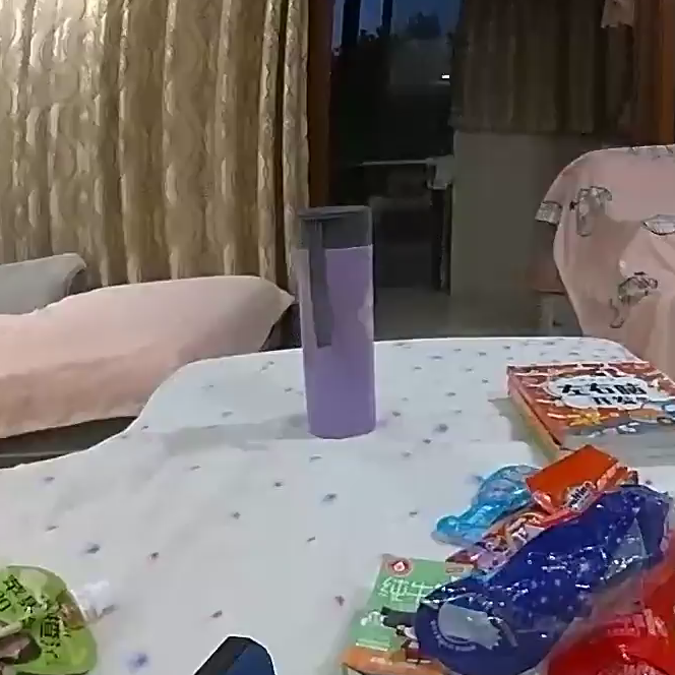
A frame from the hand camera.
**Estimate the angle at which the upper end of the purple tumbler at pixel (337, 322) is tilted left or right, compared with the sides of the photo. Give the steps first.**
Ends: upper (335, 206); lower (343, 437)
Result: left by 2 deg

